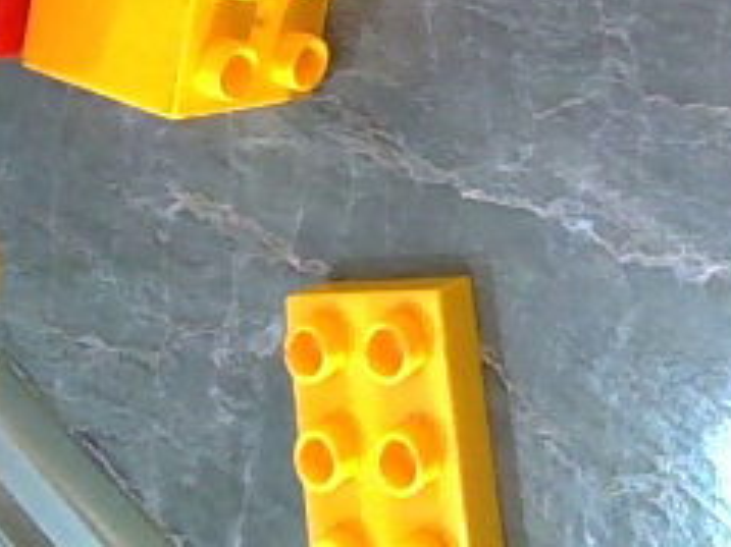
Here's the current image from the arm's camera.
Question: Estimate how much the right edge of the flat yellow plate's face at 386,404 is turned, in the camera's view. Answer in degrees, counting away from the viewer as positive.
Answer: -37

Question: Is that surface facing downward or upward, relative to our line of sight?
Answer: down

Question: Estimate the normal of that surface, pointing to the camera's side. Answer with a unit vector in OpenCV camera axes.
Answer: (-0.59, 0.20, -0.78)

